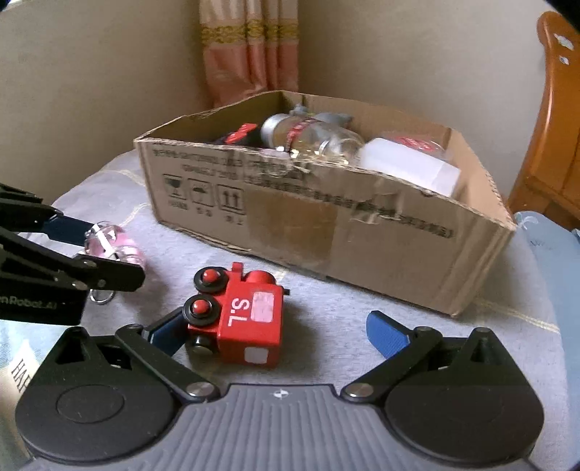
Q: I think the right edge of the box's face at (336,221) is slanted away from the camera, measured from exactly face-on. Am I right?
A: no
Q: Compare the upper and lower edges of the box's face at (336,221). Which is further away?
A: the lower edge
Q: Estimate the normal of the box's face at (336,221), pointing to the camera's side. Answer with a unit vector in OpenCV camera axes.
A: (-0.38, 0.56, -0.74)
